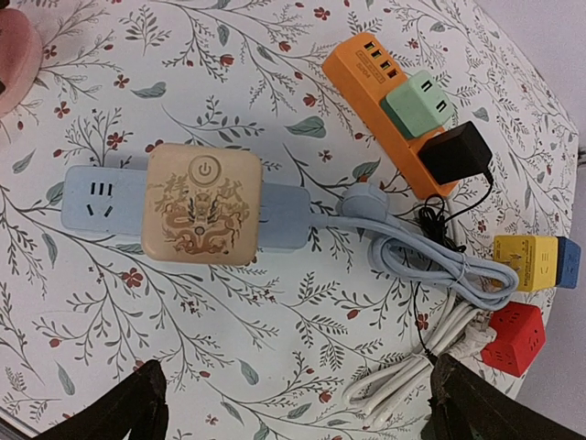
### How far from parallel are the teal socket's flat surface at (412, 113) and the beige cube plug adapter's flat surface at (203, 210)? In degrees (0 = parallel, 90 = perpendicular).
89°

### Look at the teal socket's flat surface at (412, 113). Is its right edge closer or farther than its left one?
Closer

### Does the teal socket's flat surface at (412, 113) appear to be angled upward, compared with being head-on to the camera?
No

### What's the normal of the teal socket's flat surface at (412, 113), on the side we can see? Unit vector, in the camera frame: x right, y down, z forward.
[-0.71, 0.66, -0.25]

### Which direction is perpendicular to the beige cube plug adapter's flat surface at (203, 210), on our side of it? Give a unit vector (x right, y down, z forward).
[0.28, -0.02, -0.96]

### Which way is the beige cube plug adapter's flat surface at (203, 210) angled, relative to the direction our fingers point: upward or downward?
Upward

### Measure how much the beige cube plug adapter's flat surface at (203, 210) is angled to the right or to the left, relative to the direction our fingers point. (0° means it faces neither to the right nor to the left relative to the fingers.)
19° to the right

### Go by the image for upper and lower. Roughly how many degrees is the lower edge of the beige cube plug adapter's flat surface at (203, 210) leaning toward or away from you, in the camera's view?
3° toward me

